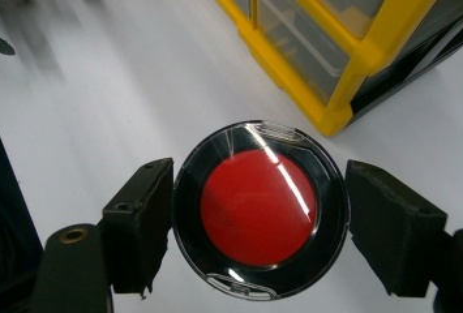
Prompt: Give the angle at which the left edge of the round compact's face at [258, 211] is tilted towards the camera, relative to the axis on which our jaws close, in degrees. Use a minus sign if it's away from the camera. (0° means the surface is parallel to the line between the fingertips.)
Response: -2

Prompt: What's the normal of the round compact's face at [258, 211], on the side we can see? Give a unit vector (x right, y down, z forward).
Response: (-0.03, -0.19, -0.98)

